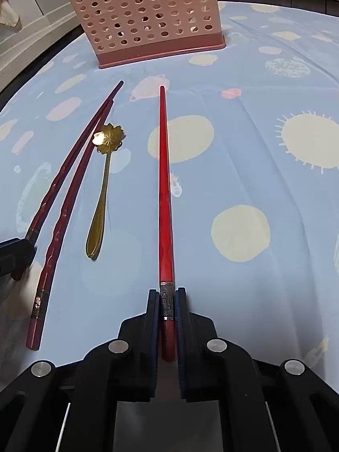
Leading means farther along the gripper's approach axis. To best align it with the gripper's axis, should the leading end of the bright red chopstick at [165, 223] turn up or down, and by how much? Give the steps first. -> Ends: upper [162, 86]; lower [168, 360]
Axis, lower to upper (right, down, forward): x=-0.03, y=-0.85, z=0.52
Fingers: x=-0.01, y=-0.22, z=0.98
Result: Turn it 46° down
